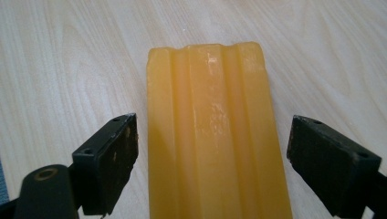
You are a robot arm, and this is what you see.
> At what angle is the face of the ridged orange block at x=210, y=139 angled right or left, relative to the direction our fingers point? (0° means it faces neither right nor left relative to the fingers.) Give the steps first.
Normal (right, down, forward): x=0.03, y=-0.22, z=-0.97
Fingers: x=-0.01, y=-0.31, z=0.95
Result: 1 deg right
